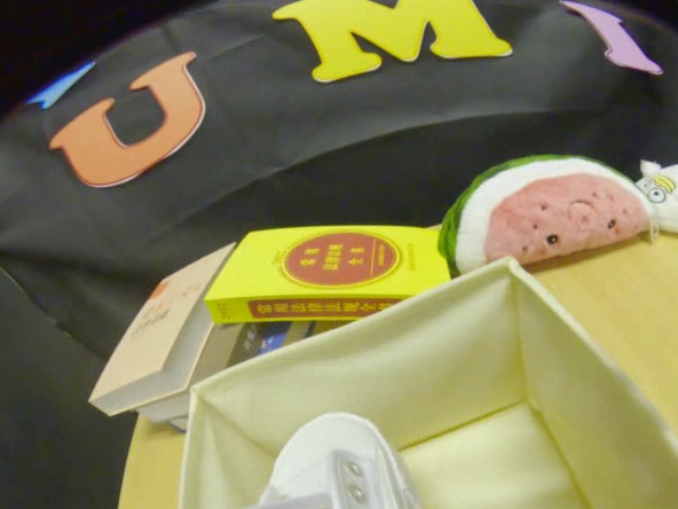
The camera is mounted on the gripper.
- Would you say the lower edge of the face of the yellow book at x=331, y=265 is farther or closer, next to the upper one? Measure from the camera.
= closer
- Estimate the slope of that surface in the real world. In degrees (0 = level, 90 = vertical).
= 23 deg
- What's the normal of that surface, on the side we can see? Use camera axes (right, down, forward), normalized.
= [-0.04, -0.84, -0.53]
